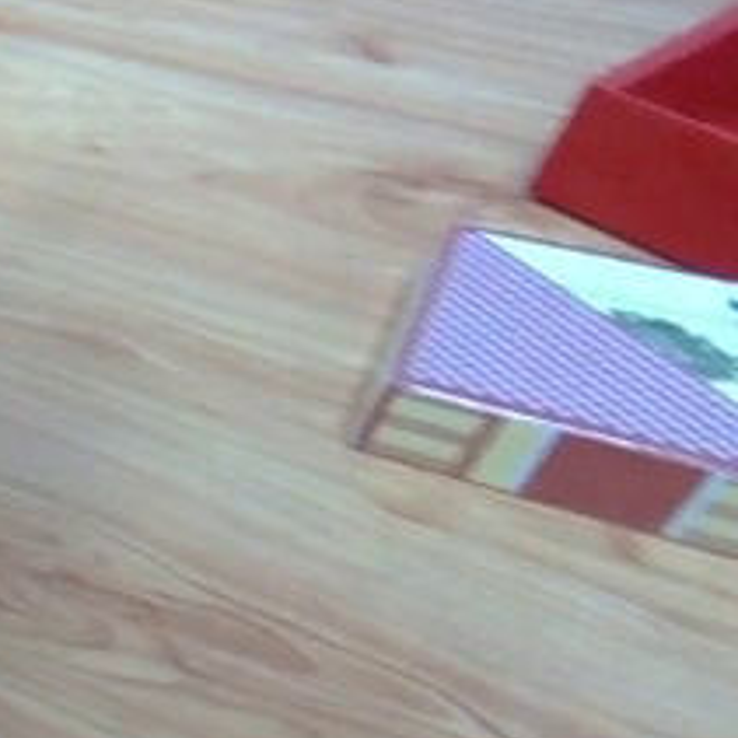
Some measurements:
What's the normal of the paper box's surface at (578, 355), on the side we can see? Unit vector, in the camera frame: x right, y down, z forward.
[0.32, -0.72, -0.62]
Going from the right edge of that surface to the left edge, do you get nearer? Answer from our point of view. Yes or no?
yes
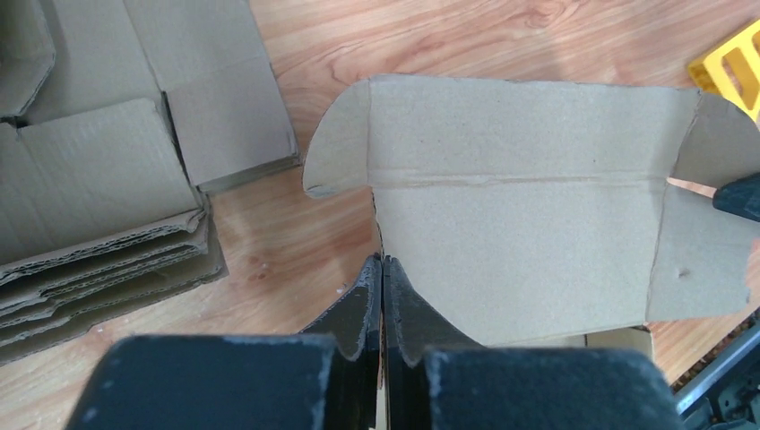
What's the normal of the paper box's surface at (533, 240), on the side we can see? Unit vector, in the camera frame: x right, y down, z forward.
[0.21, 0.16, -0.96]
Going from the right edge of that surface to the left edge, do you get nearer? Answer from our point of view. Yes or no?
yes
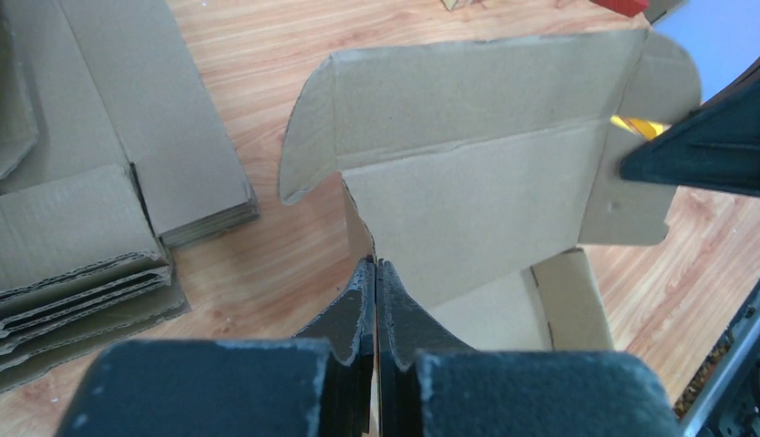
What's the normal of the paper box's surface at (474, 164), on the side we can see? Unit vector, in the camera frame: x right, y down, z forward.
[0.43, 0.44, -0.78]
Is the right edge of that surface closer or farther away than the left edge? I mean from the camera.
farther away
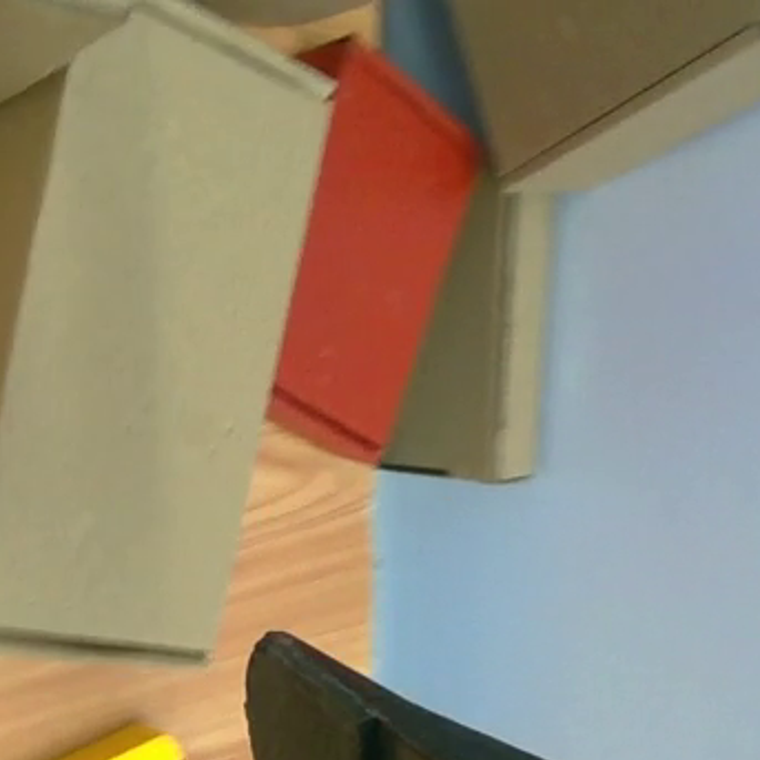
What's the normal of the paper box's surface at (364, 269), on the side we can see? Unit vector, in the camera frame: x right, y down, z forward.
[0.76, 0.06, -0.64]
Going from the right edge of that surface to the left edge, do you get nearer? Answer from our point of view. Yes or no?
yes
